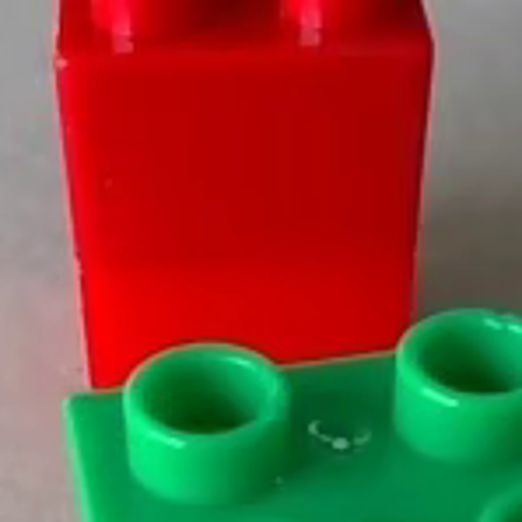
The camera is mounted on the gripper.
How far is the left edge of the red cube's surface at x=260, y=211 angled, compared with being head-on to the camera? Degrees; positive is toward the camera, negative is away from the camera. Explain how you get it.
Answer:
Normal (right, down, forward): [0.01, 0.59, -0.81]
Result: 1
